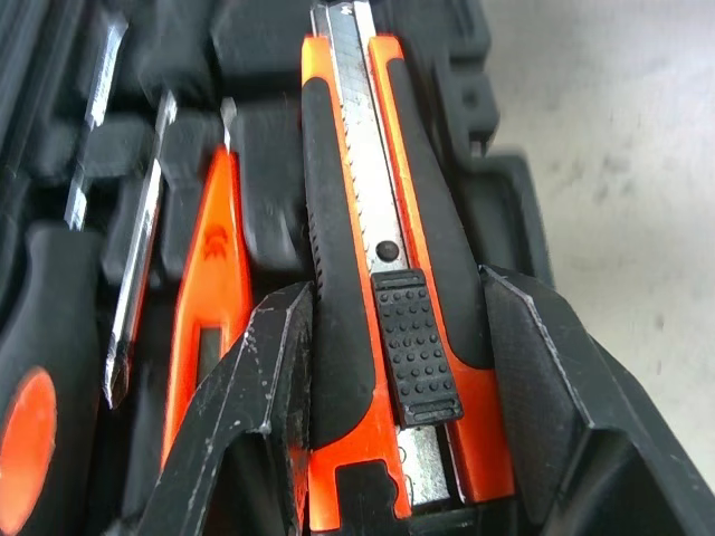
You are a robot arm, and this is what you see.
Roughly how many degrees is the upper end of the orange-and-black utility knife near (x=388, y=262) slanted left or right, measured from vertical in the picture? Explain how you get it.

Ends: upper (x=341, y=0); lower (x=434, y=523)
Result: Left by 10°.

